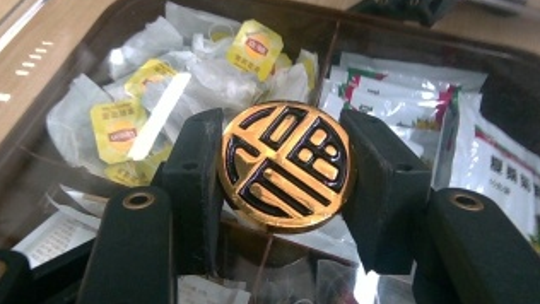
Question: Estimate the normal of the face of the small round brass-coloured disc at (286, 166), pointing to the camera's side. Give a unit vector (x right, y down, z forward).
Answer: (-0.01, -0.40, -0.92)

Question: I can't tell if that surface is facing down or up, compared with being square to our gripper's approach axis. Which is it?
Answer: up

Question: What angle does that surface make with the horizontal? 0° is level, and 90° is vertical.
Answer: 4 deg

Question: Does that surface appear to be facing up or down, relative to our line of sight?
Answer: up

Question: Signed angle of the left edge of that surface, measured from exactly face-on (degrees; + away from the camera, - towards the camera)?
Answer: -2

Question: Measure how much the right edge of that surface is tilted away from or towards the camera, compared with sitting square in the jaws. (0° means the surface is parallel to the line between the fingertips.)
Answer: 4 deg towards

